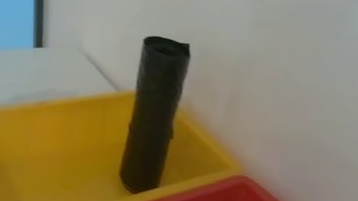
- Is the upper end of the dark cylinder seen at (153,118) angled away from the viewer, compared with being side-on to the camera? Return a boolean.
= false
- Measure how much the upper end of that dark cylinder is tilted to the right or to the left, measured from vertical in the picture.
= right by 12°
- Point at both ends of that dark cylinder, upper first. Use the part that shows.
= (170,39) and (137,193)
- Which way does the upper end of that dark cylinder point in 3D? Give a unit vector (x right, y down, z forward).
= (0.21, -0.86, -0.45)
